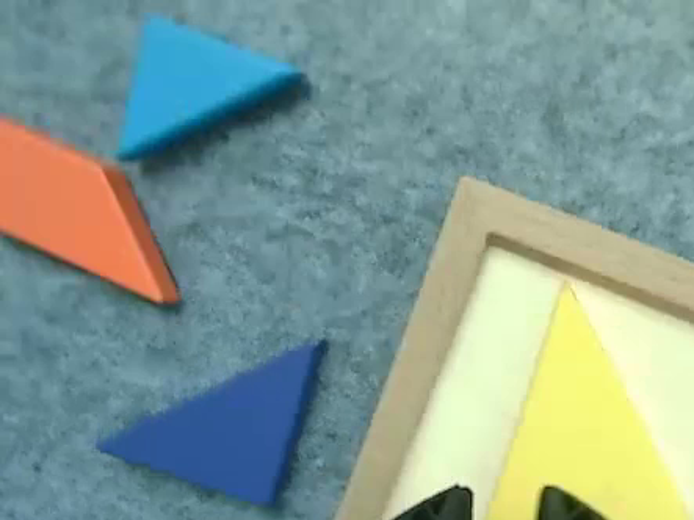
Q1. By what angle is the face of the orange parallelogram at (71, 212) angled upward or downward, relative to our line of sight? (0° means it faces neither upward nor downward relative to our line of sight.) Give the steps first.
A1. Normal (right, down, forward): [-0.34, 0.09, -0.94]
Result: 4 degrees down.

